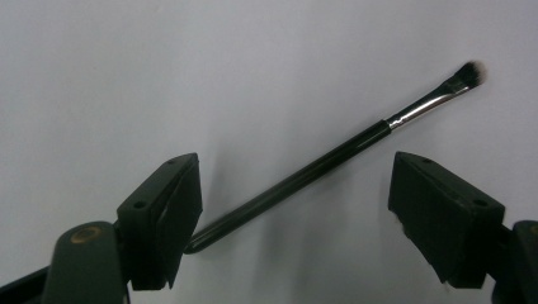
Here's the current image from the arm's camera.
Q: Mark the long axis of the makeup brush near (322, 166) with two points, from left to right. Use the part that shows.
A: (183, 251) and (484, 67)
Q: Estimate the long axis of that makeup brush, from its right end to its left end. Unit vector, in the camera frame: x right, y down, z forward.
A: x=-0.86, y=0.51, z=-0.06
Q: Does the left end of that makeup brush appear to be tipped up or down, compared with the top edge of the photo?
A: Down
